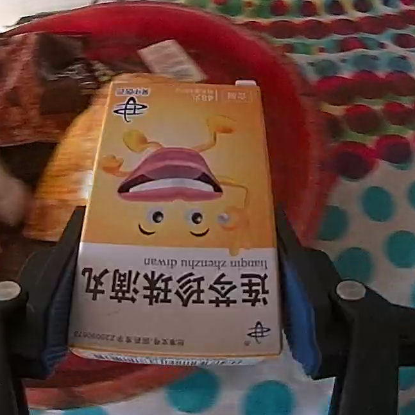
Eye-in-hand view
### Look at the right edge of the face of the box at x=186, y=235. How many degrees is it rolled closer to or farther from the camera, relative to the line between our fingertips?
2 degrees closer to the camera.

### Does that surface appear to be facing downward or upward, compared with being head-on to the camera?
Upward.

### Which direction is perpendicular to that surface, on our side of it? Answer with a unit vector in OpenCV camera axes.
x=0.04, y=-0.44, z=-0.90

